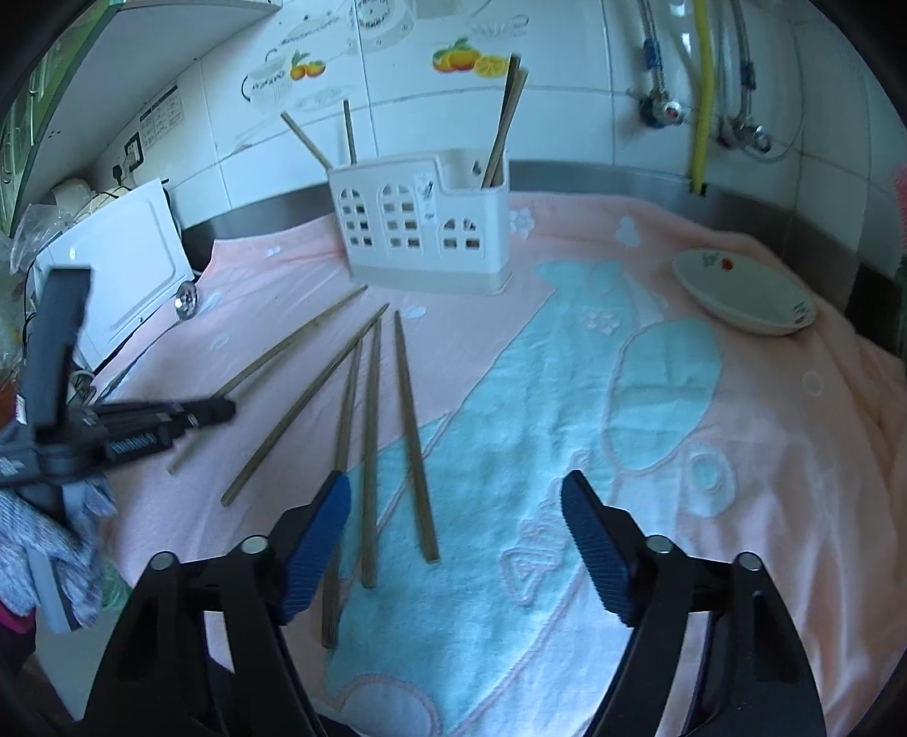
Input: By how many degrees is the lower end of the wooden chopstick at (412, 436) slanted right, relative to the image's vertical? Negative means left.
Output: 8
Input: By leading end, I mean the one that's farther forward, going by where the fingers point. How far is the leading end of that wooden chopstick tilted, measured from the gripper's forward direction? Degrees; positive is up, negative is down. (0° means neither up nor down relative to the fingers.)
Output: 26
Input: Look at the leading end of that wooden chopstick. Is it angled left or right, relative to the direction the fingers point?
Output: Left.
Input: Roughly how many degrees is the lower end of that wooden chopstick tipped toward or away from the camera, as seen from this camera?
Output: 48 degrees toward.
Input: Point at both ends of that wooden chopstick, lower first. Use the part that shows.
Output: (432, 561) and (396, 311)
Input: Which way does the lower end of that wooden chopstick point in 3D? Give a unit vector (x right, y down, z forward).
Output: [0.19, 0.60, -0.77]
